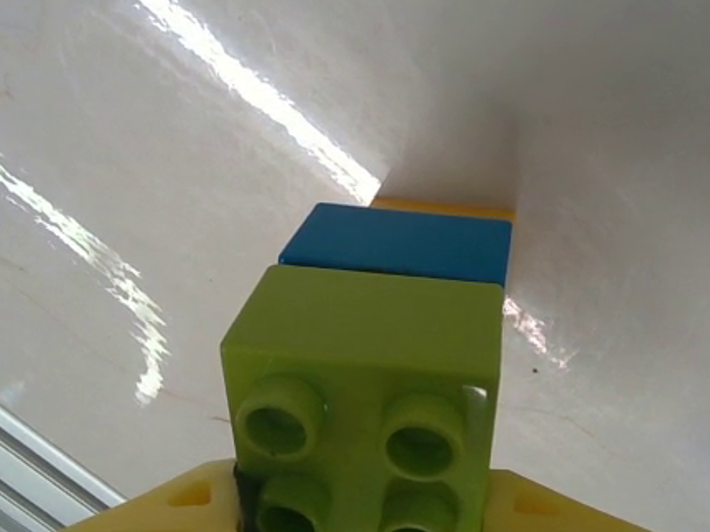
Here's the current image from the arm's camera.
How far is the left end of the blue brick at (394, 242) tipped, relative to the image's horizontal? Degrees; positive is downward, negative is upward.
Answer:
-6
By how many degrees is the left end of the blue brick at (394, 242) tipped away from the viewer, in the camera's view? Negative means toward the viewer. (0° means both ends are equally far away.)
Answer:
6
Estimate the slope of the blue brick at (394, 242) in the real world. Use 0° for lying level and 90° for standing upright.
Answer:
4°
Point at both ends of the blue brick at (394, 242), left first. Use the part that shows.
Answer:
(281, 230) and (509, 254)
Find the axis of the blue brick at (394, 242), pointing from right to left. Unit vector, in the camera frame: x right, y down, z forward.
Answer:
[-0.98, -0.11, 0.16]
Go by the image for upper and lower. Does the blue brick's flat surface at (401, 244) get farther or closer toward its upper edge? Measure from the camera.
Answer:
farther
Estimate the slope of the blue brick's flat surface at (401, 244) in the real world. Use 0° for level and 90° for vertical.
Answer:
88°
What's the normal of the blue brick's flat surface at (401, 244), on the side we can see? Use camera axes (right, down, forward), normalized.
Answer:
[0.02, -0.88, -0.48]
